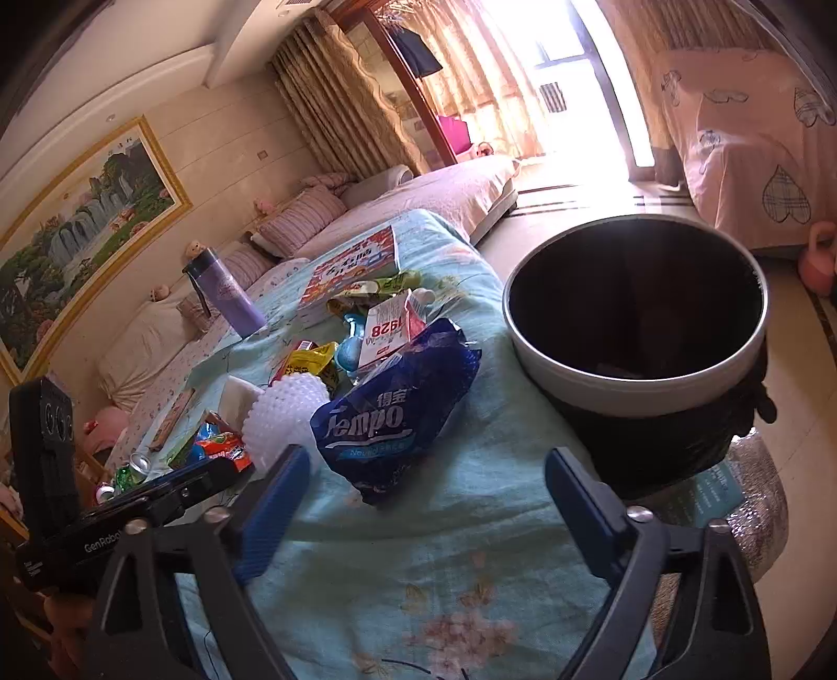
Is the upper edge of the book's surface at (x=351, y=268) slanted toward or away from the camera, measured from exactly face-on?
Away

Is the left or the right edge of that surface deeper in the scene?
Left

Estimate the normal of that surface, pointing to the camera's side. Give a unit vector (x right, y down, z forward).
x=-0.42, y=-0.72, z=-0.55

